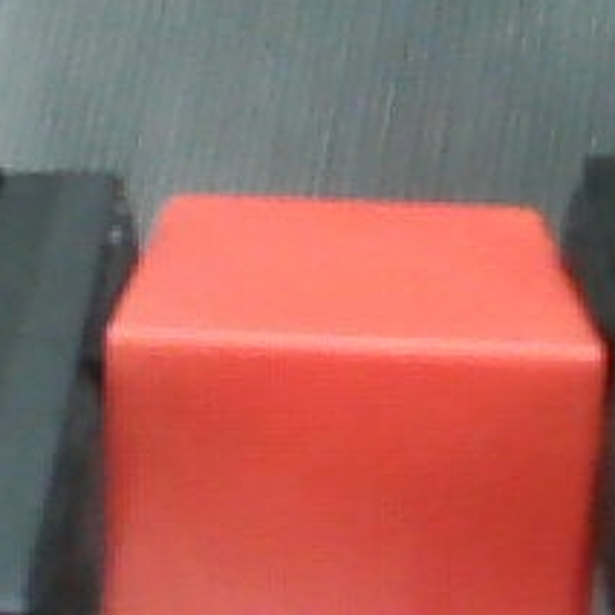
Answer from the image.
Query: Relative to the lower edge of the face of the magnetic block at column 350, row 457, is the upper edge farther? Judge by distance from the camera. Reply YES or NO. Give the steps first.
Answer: Normal (right, down, forward): x=-0.06, y=0.50, z=-0.86
Result: NO
